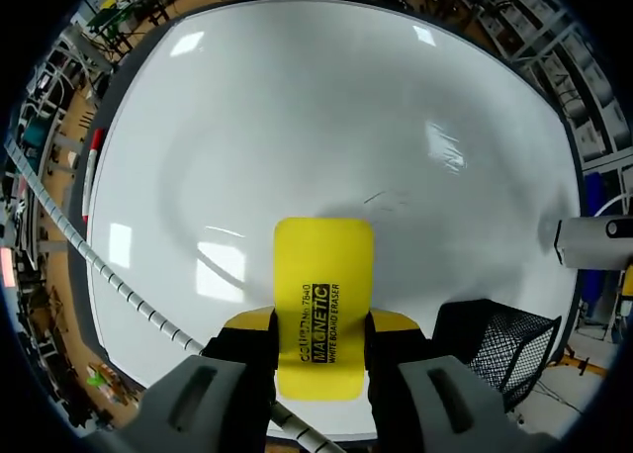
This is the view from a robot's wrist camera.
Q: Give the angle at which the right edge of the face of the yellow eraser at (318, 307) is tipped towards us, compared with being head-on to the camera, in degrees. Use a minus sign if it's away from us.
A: 1
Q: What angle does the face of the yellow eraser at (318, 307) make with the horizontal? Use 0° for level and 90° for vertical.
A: 3 degrees
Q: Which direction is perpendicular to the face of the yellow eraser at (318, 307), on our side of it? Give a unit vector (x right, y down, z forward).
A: [-0.03, -0.09, -1.00]
